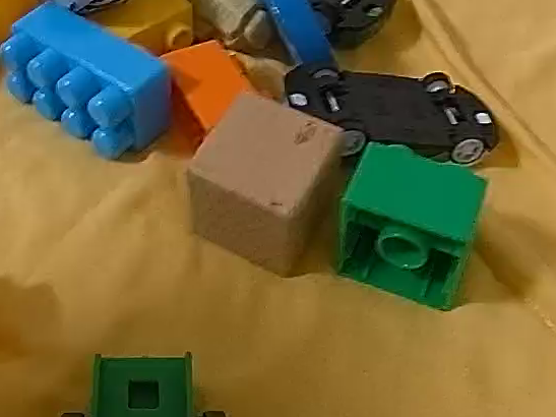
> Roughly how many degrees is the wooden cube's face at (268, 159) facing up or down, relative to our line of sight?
Up by 36°.
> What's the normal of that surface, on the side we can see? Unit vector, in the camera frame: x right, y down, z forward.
(0.03, -0.53, -0.85)
